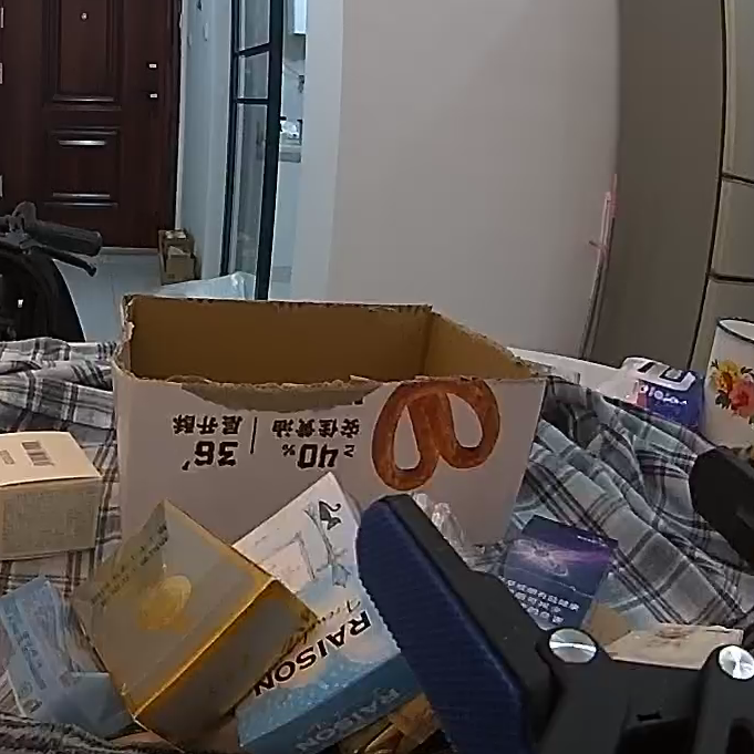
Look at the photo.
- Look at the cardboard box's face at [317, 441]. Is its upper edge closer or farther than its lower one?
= closer
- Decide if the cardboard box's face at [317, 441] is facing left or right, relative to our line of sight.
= right
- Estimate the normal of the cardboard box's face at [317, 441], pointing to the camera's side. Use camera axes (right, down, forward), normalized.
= x=0.34, y=0.32, z=-0.88
